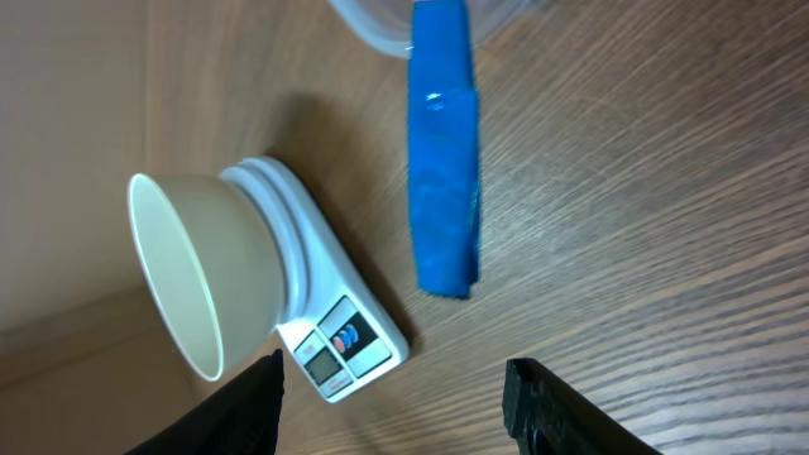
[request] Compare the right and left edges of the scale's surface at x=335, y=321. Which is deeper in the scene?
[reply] left
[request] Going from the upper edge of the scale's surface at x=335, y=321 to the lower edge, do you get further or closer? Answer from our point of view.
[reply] further
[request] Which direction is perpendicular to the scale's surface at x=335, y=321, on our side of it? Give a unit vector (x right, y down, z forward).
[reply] [-0.62, 0.37, -0.69]
